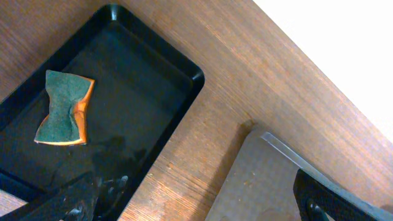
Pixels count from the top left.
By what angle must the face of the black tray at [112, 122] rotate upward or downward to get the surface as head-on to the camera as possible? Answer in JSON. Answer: {"turn": "down", "degrees": 5}
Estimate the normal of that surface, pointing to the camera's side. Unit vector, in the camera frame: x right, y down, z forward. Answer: x=0.38, y=-0.15, z=-0.91
